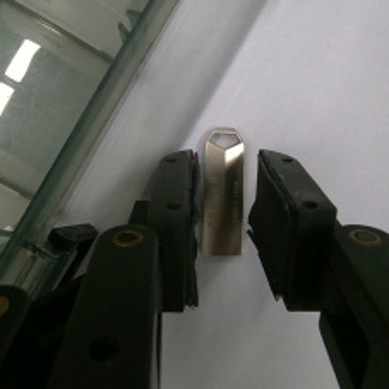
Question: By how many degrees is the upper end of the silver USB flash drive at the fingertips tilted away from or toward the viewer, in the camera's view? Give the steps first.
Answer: Ends: upper <224, 129>; lower <221, 255>
Axis, lower to upper (right, down, forward): x=0.01, y=-1.00, z=-0.09
Result: toward the viewer by 5°

